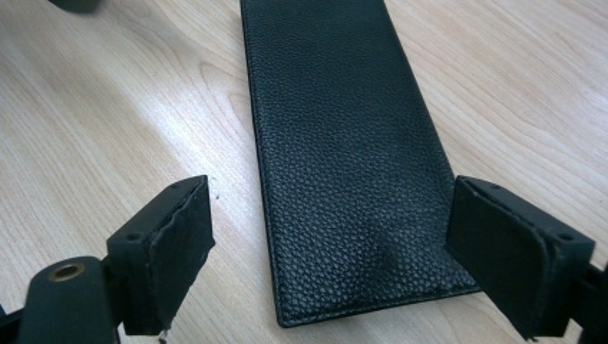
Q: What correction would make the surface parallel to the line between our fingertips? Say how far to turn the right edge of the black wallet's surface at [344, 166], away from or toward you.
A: Turn it toward me by 4°
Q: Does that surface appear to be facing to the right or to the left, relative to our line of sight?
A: Right
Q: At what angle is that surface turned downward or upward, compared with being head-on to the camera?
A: Up by 25°
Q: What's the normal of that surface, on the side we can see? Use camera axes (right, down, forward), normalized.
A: x=0.08, y=-0.41, z=-0.91
